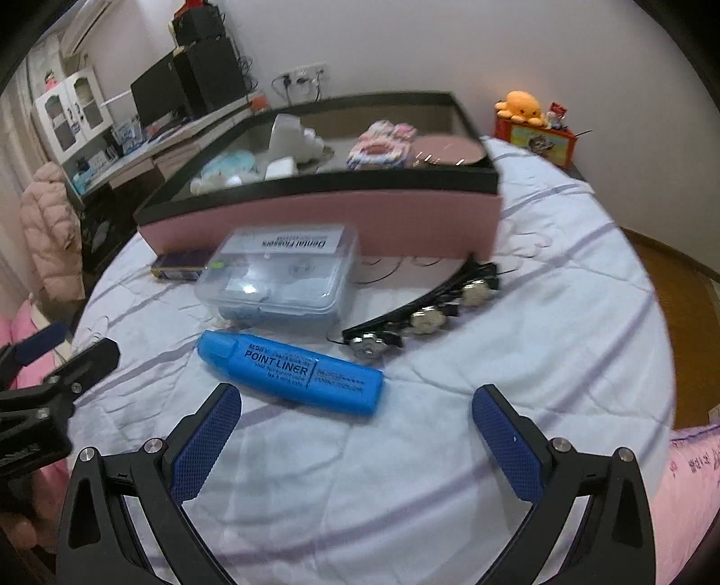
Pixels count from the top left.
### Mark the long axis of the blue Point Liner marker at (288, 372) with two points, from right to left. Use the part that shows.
(380, 399) and (198, 339)

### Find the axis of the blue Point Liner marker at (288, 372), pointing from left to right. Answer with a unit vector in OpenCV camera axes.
x=0.94, y=0.17, z=-0.28

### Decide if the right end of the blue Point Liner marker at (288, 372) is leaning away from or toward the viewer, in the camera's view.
Toward.

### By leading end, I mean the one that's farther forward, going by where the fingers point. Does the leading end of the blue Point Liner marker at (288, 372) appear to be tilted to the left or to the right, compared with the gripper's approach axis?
Left.

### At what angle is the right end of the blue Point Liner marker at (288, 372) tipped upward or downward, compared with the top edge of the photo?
Down by 18 deg.

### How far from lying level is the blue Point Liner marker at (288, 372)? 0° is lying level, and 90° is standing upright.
2 deg.

